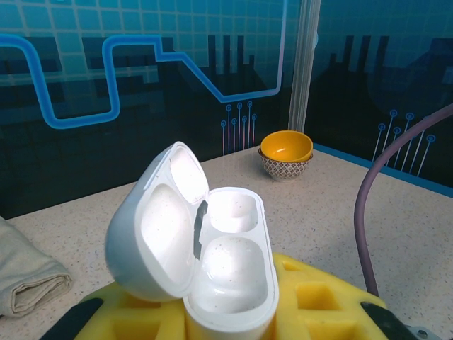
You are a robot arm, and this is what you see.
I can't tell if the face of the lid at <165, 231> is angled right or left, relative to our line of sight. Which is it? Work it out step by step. Normal (right, down, forward): x=0.86, y=-0.46, z=-0.23
Result: Right.
